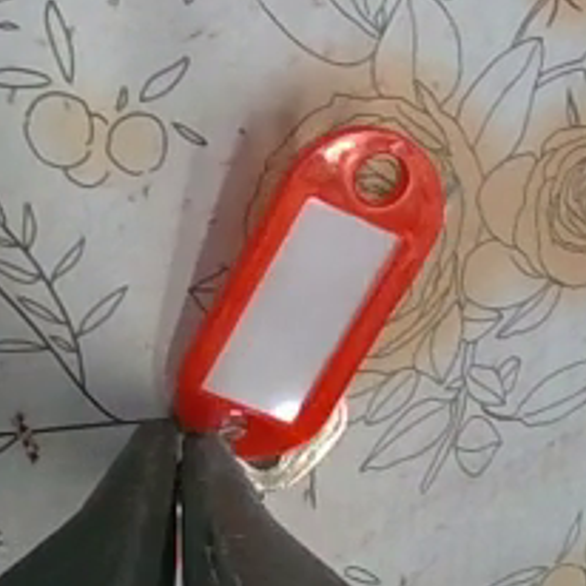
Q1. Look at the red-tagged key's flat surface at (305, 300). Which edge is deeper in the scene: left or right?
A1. Right

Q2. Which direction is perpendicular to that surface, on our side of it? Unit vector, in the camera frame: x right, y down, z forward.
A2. (0.38, 0.22, -0.90)

